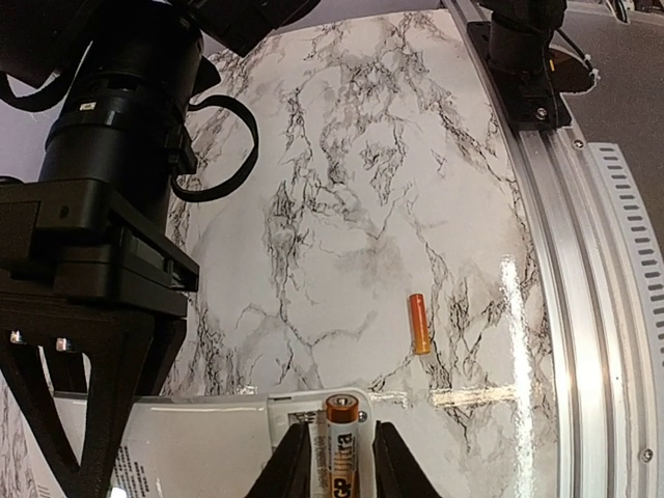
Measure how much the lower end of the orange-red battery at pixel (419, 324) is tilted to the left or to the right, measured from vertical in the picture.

7° to the right.

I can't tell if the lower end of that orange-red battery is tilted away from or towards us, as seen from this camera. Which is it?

Towards us.

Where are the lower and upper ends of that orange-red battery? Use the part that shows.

(423, 354) and (415, 294)

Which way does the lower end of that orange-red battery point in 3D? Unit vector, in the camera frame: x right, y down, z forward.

(0.05, 0.90, -0.42)

